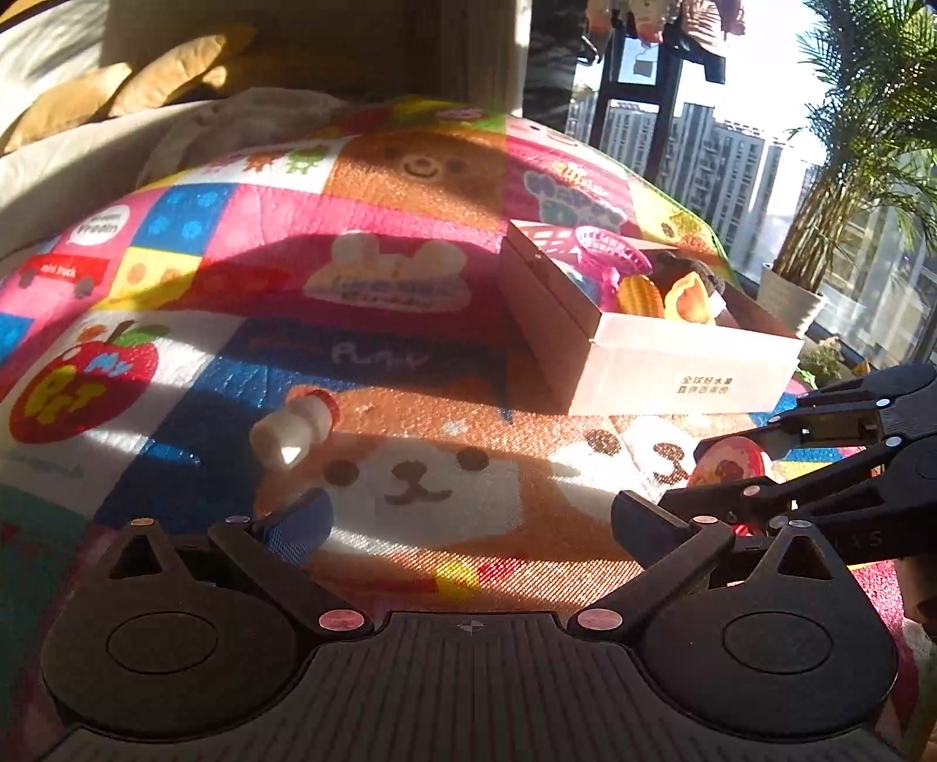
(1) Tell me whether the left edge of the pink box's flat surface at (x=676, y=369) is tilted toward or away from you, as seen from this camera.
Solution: toward
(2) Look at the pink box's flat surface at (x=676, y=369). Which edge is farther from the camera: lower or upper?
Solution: lower
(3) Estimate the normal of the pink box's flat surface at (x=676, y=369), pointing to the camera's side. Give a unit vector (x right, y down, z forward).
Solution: [0.17, 0.56, -0.81]
